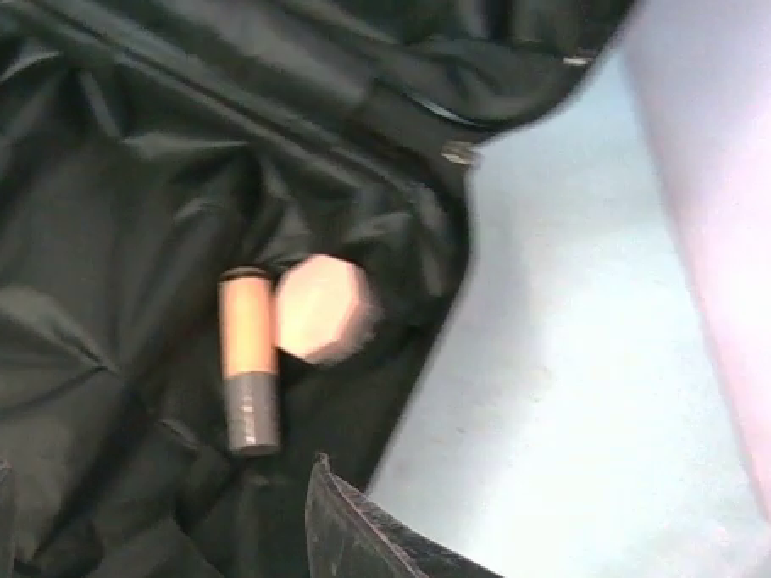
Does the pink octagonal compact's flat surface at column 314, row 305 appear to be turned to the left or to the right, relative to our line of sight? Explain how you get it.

Normal (right, down, forward): [-0.49, -0.41, -0.77]
Result: to the left

